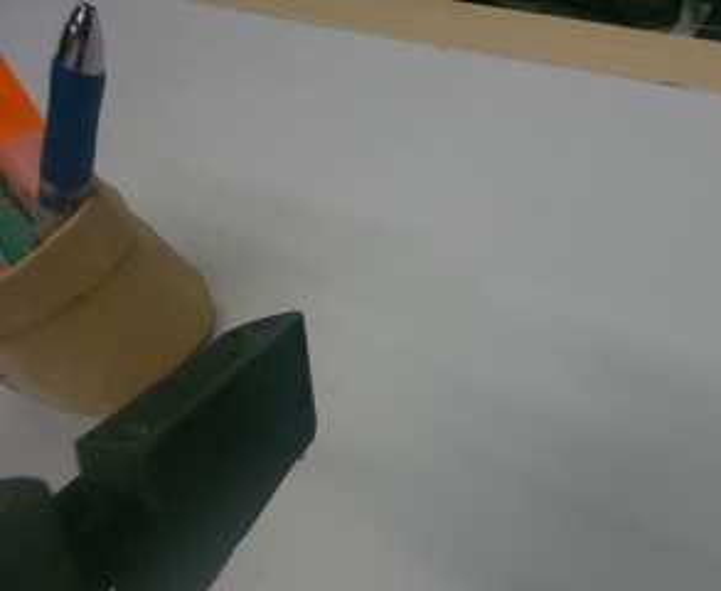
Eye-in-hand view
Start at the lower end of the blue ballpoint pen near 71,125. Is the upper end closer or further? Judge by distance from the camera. Closer
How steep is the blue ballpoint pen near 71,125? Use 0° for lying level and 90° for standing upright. 47°
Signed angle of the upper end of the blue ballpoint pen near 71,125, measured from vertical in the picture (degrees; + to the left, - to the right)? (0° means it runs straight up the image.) -8
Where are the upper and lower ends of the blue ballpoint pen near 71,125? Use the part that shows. 89,4 and 54,239
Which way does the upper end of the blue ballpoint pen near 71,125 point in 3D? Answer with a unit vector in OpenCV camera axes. [0.31, -0.84, -0.45]
